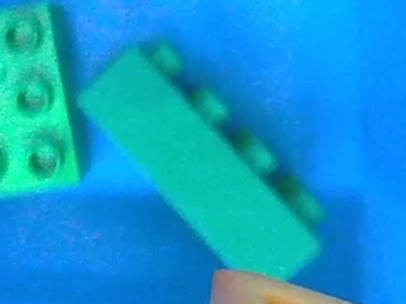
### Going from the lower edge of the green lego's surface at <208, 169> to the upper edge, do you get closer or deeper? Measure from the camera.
Closer

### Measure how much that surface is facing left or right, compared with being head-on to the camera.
0°

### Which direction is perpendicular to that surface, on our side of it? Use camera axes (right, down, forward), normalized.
(-0.01, 0.19, -0.98)

